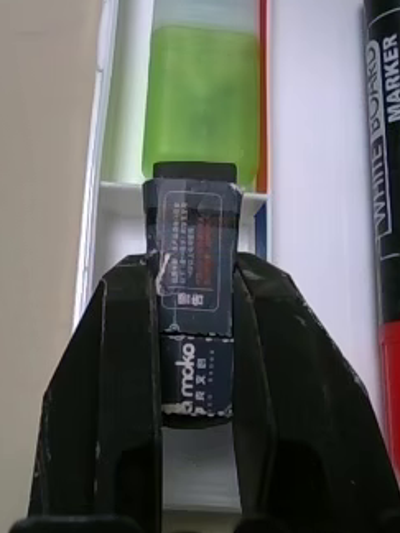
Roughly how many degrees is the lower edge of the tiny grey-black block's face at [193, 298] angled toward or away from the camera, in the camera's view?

3 degrees toward

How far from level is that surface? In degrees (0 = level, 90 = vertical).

9 degrees

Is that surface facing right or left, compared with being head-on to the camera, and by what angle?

8 degrees right

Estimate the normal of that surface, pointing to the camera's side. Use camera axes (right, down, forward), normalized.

(0.15, -0.10, -0.98)

